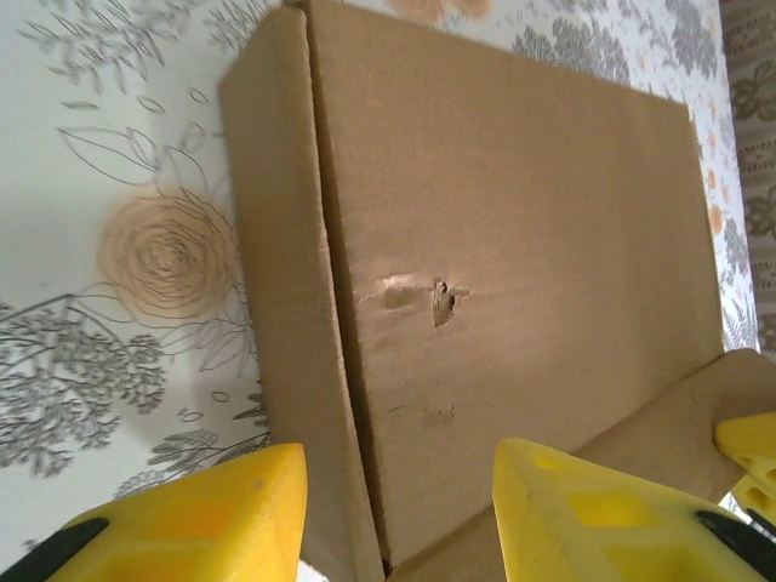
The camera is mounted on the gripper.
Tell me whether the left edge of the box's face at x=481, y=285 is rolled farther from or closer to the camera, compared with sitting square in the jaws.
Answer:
Closer to the camera.
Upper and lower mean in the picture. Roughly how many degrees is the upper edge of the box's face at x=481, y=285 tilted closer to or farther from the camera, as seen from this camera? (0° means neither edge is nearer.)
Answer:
6° farther from the camera.
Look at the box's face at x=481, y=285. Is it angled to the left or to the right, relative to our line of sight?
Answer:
To the right.
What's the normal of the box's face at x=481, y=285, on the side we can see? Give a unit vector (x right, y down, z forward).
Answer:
(0.62, -0.06, -0.78)
